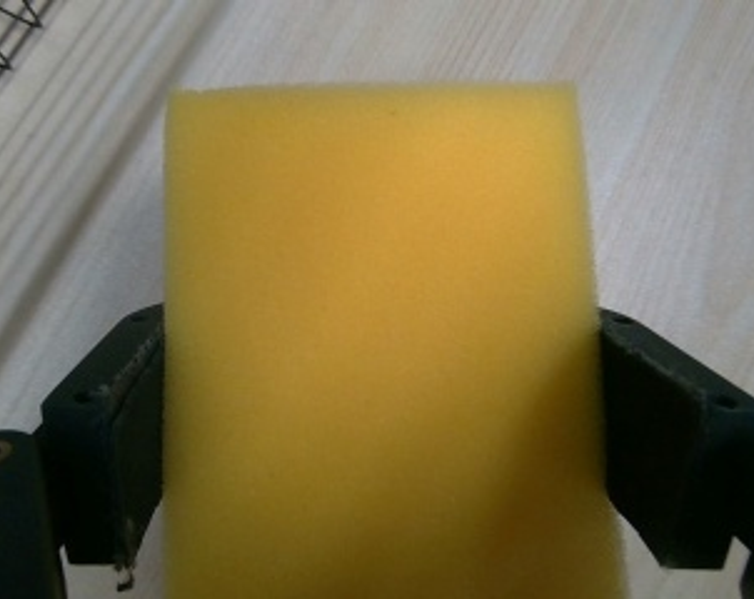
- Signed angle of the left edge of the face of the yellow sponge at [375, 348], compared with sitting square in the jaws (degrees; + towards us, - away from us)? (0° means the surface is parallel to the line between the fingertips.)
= 1
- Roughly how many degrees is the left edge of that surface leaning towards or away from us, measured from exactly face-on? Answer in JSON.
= {"direction": "towards", "degrees": 7}
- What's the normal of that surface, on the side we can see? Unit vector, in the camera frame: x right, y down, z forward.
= (0.12, -0.05, -0.99)
